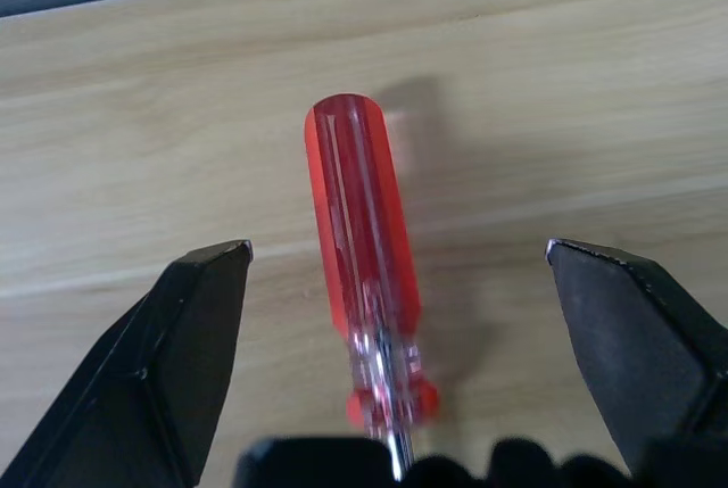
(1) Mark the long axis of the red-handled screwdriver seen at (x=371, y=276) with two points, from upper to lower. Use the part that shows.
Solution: (x=336, y=94) and (x=409, y=476)
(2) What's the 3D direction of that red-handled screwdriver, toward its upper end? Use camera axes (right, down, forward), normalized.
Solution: x=-0.18, y=-0.97, z=0.18
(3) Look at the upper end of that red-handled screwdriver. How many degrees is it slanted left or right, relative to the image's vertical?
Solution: Left by 11 degrees.
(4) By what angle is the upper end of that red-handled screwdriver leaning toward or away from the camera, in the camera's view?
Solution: Away by 7 degrees.
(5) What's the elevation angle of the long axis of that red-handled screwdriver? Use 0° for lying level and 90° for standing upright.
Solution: 2 degrees.
